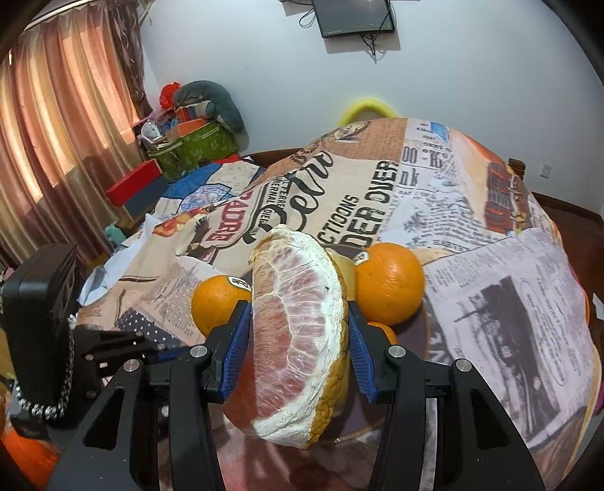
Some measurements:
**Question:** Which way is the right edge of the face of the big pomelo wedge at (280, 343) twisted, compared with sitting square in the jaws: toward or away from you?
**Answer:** toward

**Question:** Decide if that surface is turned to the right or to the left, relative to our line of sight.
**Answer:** left

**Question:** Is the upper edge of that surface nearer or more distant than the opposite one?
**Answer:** more distant

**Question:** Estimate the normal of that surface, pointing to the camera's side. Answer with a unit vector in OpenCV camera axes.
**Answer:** [-0.36, -0.52, -0.77]

